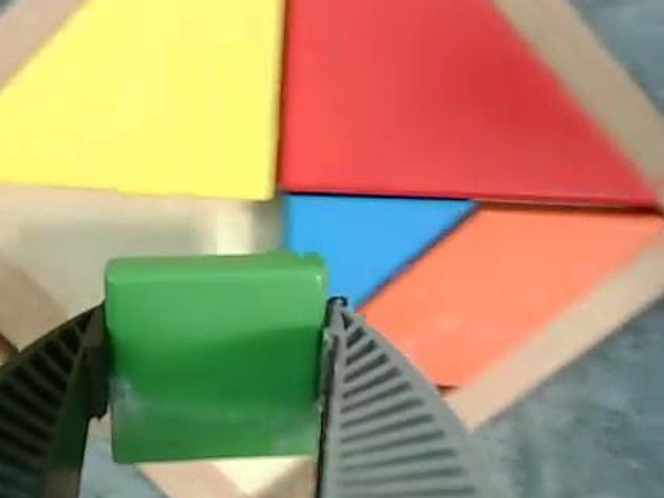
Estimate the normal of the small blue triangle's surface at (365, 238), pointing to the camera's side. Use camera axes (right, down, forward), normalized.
x=0.09, y=0.30, z=-0.95
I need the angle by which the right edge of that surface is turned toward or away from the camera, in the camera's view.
8° away from the camera
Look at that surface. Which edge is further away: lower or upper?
The lower edge
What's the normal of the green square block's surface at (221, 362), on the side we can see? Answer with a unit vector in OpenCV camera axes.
x=0.16, y=0.34, z=-0.93
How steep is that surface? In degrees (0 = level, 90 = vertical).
5°
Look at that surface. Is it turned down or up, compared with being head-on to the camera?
Down
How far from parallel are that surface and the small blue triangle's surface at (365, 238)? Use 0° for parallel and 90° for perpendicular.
5°
